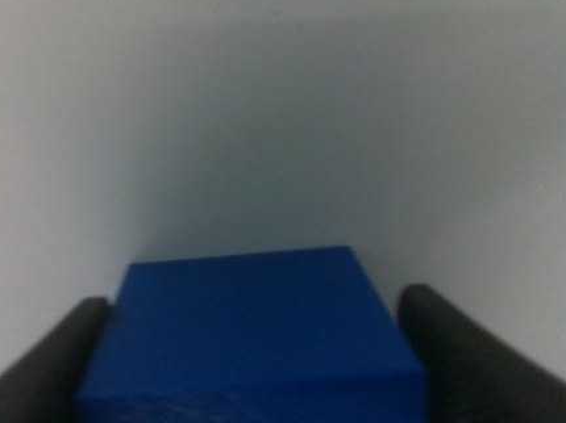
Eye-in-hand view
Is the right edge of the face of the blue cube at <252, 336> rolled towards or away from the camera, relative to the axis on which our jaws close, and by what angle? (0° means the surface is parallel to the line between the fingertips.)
1° away from the camera
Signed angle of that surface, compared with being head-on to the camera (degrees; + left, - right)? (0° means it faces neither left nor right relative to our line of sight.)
1
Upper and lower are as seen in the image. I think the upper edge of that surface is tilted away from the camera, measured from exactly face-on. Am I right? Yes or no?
yes
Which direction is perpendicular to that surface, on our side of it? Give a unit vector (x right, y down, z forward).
x=0.00, y=-0.93, z=-0.37
